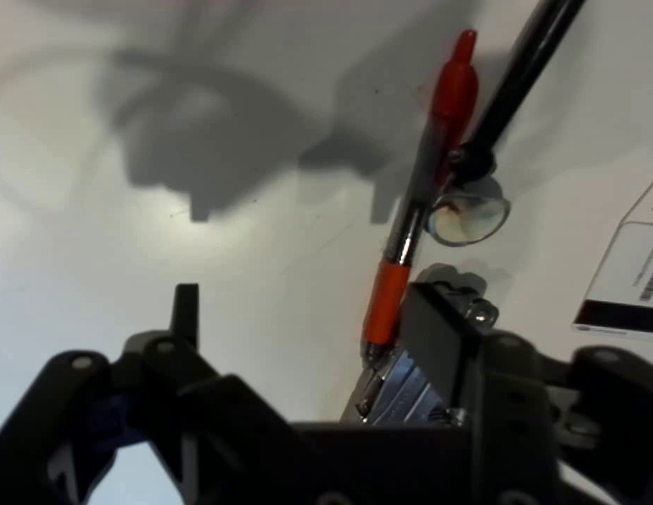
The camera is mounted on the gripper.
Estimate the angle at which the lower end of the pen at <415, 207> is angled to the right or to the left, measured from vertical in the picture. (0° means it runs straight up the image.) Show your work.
Ends: lower <362, 362>; upper <476, 30>
Result: left by 19 degrees
